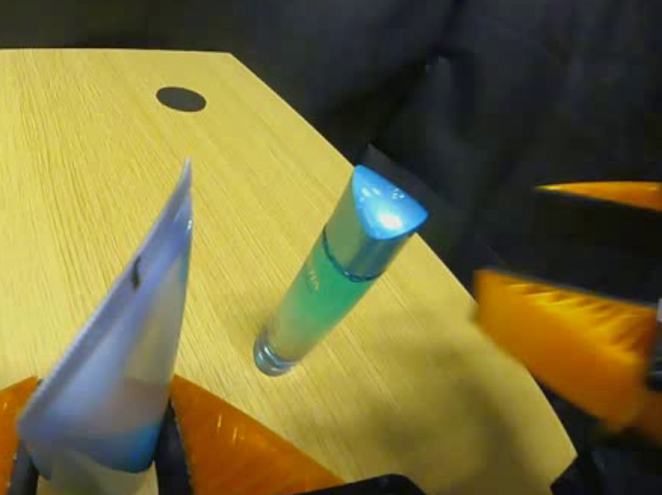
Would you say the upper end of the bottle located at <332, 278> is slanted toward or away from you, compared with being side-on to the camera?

toward

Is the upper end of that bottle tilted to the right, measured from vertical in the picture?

yes

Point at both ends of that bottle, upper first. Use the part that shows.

<392, 180> and <263, 371>

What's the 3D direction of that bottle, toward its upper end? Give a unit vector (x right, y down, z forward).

[0.37, -0.69, -0.62]

